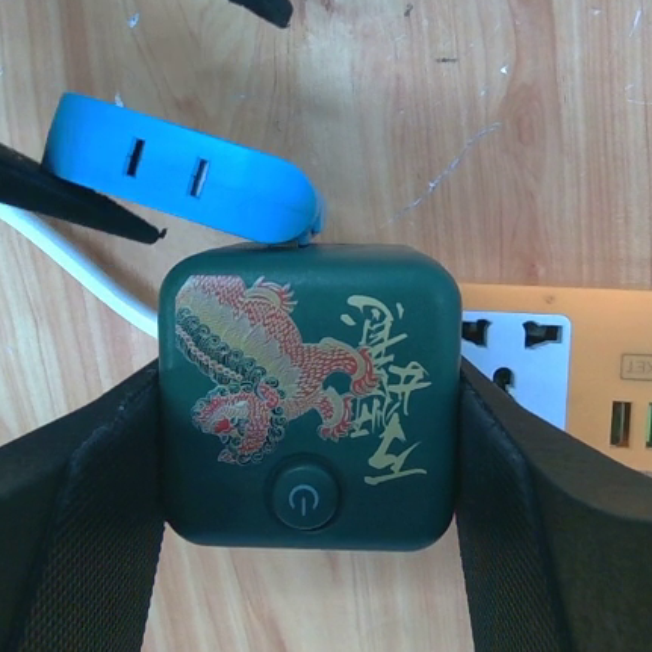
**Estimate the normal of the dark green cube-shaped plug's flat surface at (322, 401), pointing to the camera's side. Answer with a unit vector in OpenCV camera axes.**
[-0.05, 0.16, -0.99]

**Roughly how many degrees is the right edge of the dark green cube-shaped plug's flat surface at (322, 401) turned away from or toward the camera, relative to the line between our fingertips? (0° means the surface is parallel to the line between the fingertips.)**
Toward by 2°

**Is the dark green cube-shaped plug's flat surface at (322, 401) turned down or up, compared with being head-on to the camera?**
Down

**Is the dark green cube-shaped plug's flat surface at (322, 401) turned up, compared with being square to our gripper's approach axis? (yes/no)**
Yes

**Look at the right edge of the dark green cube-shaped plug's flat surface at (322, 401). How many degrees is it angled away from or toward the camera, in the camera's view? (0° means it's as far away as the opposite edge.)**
Toward by 3°

